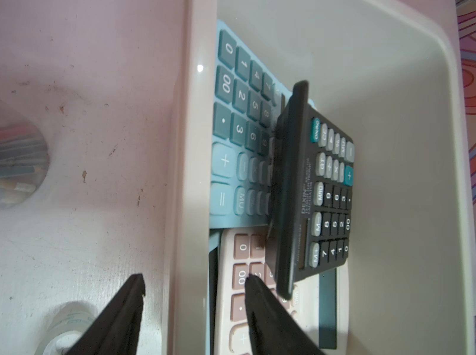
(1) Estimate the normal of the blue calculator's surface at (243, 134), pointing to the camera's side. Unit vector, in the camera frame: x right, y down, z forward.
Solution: x=0.80, y=0.00, z=-0.60
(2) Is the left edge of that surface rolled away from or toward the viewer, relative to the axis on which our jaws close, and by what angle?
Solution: toward by 40 degrees
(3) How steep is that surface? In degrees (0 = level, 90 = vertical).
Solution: 21 degrees
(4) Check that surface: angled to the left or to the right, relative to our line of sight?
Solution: right
